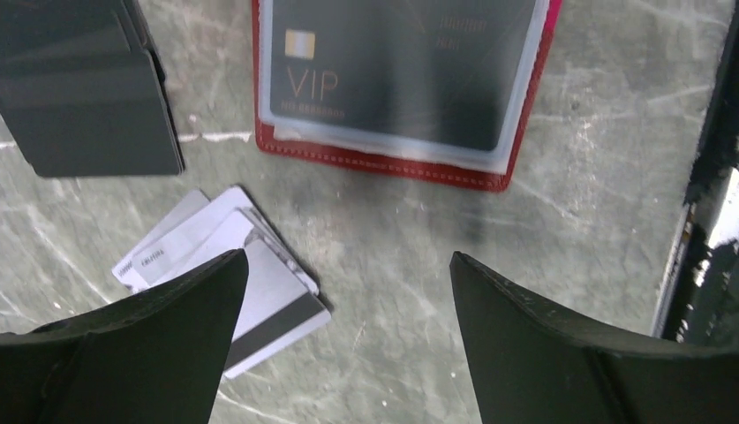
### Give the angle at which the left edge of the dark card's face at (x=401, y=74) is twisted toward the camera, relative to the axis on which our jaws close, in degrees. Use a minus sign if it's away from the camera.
-11

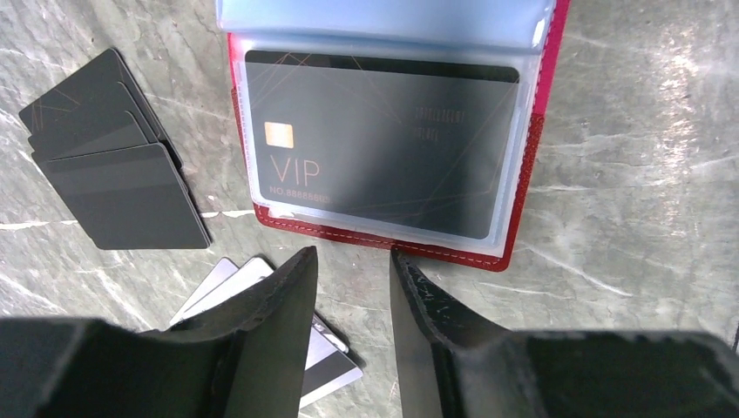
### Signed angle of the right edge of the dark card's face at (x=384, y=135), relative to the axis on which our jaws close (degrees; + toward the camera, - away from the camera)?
18

